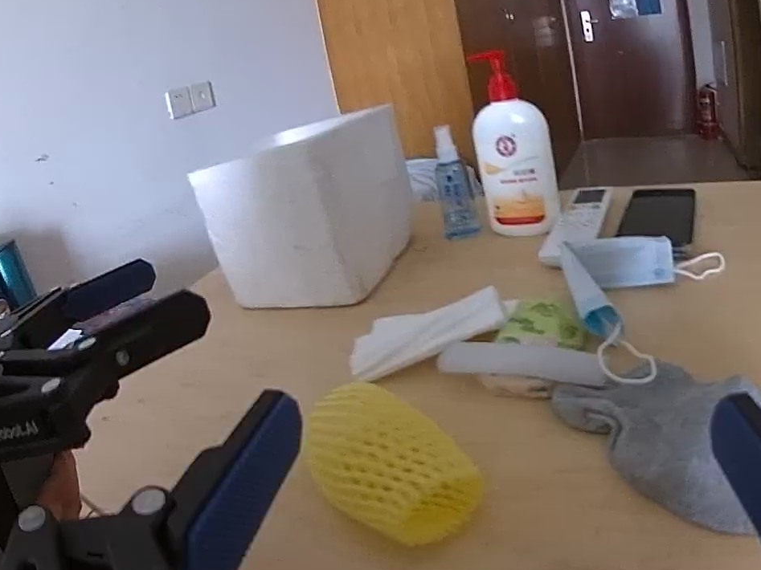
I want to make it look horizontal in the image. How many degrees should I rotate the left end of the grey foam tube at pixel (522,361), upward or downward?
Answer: turn it downward by 5°
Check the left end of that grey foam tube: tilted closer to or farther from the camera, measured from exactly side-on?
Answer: farther from the camera
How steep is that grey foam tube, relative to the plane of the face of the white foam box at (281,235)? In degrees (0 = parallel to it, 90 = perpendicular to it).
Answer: 9°
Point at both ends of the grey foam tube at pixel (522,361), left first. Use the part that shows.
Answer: (438,353) and (607,368)
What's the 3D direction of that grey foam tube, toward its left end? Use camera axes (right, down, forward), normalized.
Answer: x=-0.80, y=-0.04, z=0.60
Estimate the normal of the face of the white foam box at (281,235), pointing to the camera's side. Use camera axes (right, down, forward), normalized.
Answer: x=-0.40, y=0.49, z=-0.77
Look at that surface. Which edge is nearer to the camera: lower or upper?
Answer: the upper edge
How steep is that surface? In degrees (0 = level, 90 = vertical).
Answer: 89°
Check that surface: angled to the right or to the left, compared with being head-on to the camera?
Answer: to the left
